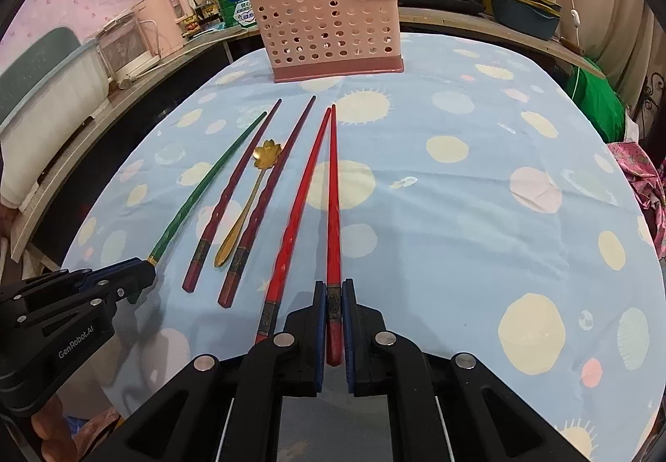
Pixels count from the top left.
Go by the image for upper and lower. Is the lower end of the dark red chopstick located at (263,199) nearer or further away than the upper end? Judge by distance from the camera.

Nearer

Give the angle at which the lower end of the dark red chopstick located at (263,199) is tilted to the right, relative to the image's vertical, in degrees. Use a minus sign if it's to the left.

-24

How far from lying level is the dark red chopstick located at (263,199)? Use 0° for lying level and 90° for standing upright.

0 degrees

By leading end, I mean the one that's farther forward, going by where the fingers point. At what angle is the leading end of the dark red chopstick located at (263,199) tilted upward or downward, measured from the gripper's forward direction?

41 degrees up

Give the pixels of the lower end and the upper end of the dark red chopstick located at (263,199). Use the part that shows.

(222,307) and (314,96)

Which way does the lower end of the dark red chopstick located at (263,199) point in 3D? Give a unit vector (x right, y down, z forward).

x=-0.18, y=0.83, z=-0.53

